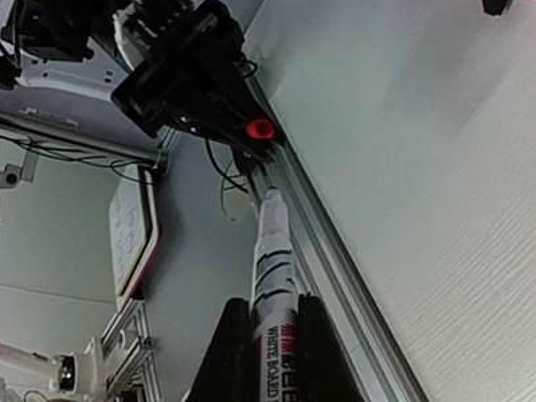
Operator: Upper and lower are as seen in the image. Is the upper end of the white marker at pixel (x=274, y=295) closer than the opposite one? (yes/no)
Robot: No
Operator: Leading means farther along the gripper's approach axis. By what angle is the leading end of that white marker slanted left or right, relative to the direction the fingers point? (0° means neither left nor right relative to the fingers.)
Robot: 1 degree left
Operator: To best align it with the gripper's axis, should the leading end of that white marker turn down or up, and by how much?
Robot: Turn it 14 degrees up
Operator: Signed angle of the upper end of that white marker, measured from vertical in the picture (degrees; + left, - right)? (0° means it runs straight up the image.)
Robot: 2
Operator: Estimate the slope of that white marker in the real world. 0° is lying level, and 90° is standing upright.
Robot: 24 degrees
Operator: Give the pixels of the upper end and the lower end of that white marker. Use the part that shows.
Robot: (x=271, y=188) and (x=278, y=401)
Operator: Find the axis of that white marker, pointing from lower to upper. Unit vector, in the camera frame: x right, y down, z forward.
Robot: [-0.01, -0.46, 0.89]
